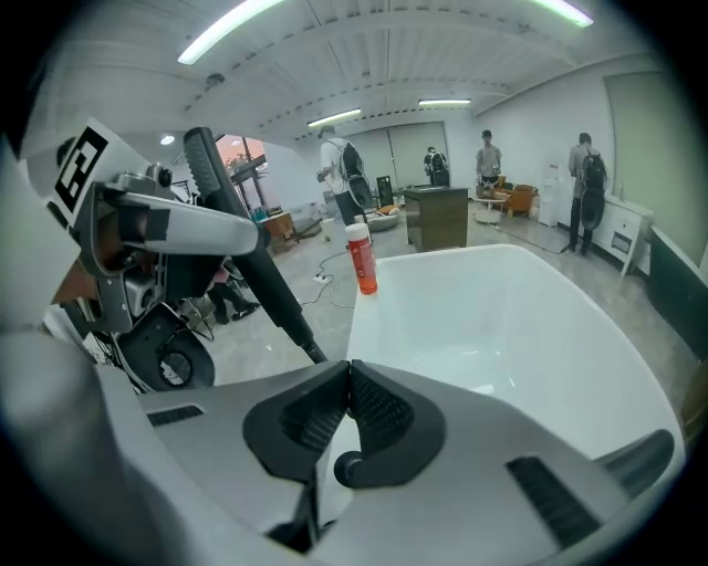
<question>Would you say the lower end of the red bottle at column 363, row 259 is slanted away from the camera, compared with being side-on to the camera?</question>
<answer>yes</answer>
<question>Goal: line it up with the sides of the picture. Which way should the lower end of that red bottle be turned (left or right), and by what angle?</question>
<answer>turn it 11° left</answer>
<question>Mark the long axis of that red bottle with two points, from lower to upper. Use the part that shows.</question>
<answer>column 370, row 293 and column 356, row 223</answer>
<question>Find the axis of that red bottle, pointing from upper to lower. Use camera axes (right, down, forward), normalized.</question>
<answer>(0.20, 0.85, 0.48)</answer>
